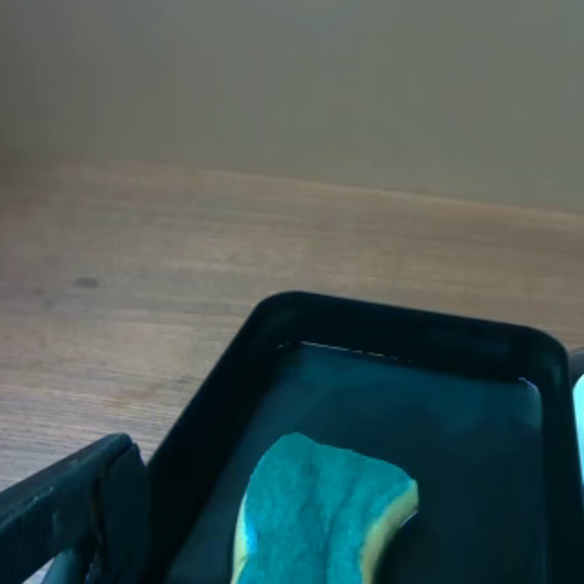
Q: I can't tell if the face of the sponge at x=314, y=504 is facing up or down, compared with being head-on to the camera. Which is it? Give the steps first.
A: Normal (right, down, forward): x=-0.03, y=-0.81, z=-0.58
Result: up
